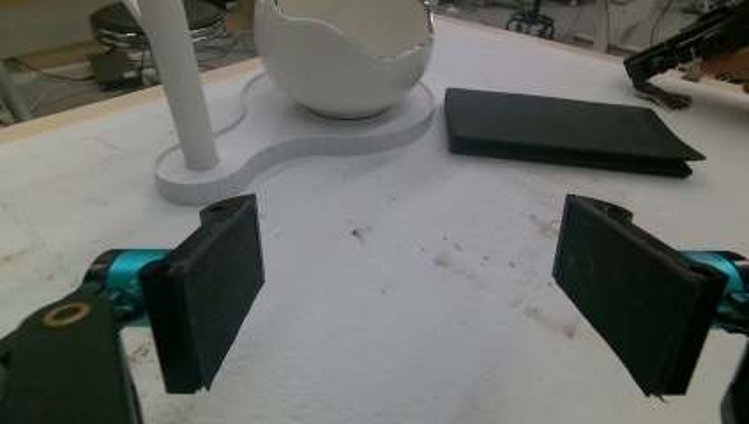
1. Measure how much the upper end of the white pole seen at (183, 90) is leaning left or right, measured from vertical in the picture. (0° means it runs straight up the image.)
left by 15°
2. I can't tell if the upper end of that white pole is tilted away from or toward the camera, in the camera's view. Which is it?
toward
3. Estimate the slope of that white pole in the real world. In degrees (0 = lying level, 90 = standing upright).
88°
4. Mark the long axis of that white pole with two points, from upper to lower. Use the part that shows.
(159, 0) and (204, 169)
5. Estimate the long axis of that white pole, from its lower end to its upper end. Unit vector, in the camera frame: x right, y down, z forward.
(0.04, -0.79, -0.62)
